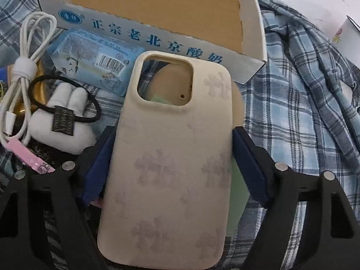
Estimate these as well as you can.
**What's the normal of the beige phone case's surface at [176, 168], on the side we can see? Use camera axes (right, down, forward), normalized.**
x=0.17, y=-0.24, z=-0.96

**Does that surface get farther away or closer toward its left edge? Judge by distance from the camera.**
Closer

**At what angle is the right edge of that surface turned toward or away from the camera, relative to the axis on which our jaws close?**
Away by 8°

